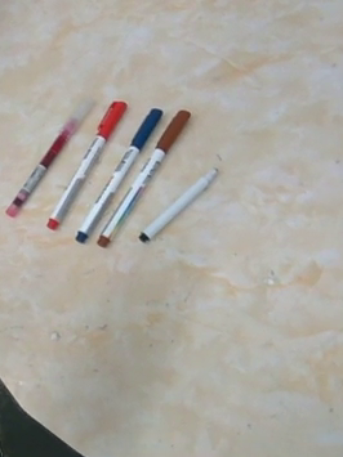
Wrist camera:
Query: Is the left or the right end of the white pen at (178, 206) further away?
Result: right
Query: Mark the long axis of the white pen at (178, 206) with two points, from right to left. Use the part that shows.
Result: (218, 170) and (140, 239)
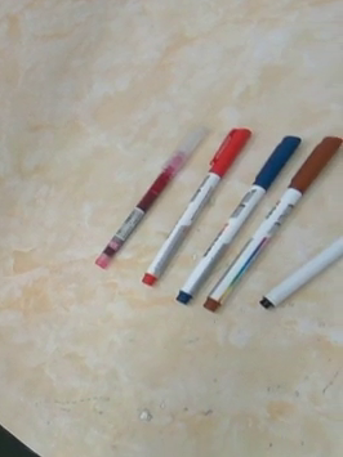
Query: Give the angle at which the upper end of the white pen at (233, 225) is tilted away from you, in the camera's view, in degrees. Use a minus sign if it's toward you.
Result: 17
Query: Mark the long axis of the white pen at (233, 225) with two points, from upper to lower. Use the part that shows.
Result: (294, 136) and (180, 302)
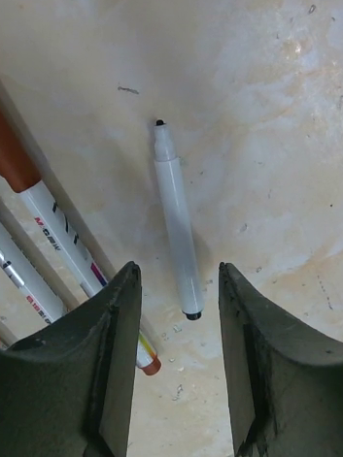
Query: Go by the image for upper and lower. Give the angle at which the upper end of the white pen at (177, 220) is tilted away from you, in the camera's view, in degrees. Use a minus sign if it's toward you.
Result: -25
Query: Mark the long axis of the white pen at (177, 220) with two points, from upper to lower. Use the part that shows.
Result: (159, 119) and (195, 319)
